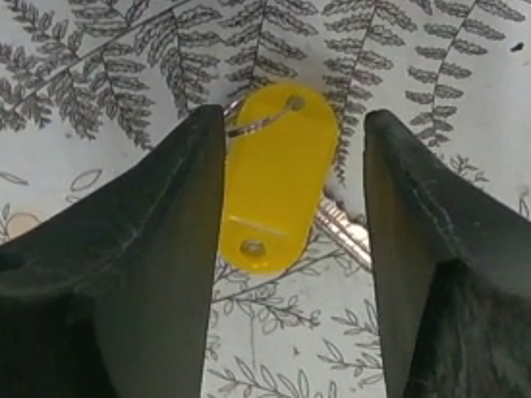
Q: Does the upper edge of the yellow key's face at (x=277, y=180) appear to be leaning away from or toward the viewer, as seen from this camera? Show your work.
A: Normal (right, down, forward): (-0.13, 0.47, -0.88)
Result: Toward
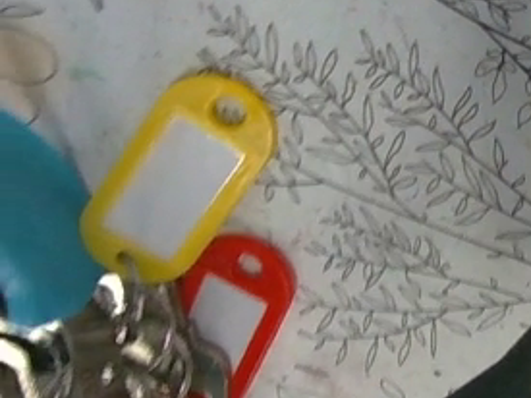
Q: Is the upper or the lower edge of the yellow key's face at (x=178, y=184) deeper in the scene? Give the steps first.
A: Normal (right, down, forward): (-0.25, 0.37, -0.90)
Result: Lower
